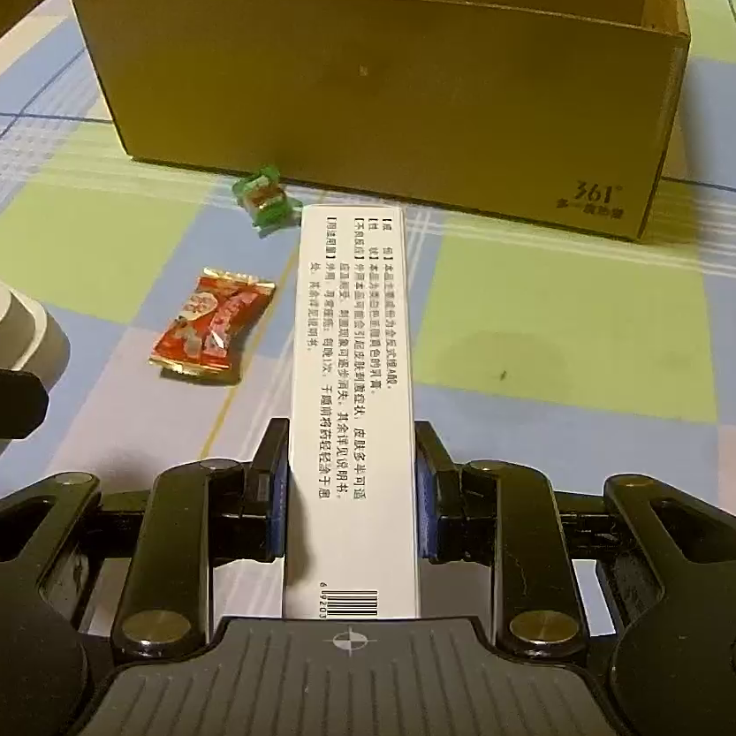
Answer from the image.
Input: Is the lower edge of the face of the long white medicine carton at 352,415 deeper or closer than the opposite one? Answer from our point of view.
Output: closer
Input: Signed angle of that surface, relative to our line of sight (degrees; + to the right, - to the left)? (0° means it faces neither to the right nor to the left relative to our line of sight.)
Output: 0
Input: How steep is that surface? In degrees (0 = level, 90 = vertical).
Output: 8°
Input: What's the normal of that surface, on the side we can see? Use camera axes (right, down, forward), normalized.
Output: [0.02, -0.45, -0.89]
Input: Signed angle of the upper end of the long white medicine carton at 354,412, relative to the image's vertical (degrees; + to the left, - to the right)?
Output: 1
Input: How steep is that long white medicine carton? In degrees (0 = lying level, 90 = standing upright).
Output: 7°
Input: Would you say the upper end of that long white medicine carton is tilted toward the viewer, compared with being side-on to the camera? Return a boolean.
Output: false
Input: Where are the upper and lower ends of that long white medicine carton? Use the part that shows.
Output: 351,204 and 357,619
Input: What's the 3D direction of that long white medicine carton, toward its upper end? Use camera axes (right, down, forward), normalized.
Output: [-0.02, -0.89, 0.45]
